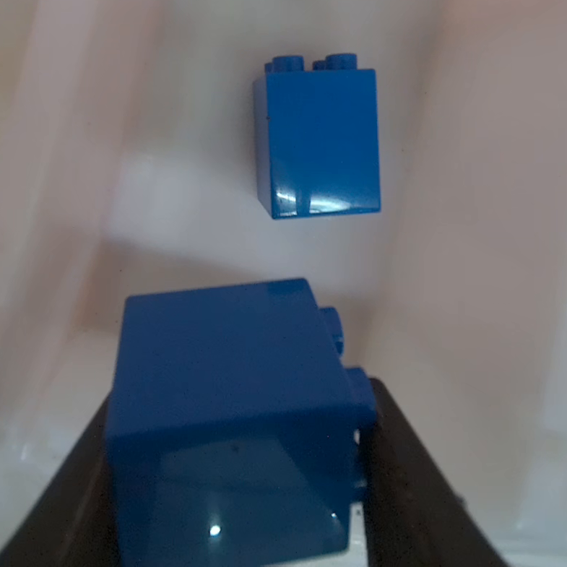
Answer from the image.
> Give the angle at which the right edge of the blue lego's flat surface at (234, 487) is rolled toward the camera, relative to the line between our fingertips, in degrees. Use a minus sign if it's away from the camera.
-6
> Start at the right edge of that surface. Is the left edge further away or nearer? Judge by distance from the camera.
nearer
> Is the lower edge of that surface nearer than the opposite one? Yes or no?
no
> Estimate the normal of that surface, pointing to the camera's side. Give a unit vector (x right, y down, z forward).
(0.19, 0.46, -0.87)
